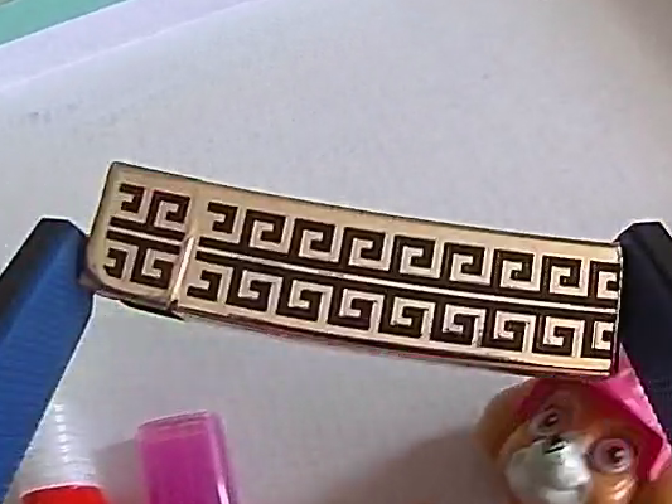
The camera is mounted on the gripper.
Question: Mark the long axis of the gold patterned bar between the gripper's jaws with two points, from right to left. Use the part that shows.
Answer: 620,315 and 93,223

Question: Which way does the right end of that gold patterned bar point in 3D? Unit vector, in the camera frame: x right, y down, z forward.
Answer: x=0.98, y=0.18, z=-0.06

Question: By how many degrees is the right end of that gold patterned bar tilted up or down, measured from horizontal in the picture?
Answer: 10 deg down

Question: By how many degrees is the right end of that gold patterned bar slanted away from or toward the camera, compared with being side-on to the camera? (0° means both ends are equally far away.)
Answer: 2 deg toward

